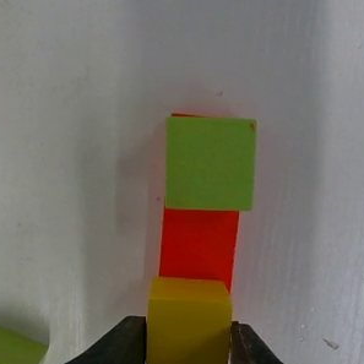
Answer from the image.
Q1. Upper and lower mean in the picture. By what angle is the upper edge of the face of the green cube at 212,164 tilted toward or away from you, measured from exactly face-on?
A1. Toward me by 3 degrees

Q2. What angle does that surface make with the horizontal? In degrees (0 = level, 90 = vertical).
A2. 2 degrees

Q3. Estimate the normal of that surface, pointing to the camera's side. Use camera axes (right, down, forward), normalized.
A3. [-0.03, 0.09, -1.00]

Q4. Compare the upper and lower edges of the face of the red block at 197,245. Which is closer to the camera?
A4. The upper edge

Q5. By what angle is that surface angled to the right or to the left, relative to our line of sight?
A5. 0 degrees

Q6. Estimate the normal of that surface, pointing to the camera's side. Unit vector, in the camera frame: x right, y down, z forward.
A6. [-0.03, 0.09, -1.00]

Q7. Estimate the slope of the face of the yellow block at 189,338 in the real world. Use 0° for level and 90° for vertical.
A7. 3 degrees

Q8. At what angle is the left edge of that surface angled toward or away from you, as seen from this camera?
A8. 0 degrees

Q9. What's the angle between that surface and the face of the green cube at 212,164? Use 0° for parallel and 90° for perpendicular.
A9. 4 degrees

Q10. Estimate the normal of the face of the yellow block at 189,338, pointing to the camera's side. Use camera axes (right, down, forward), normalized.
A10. [-0.02, 0.02, -1.00]

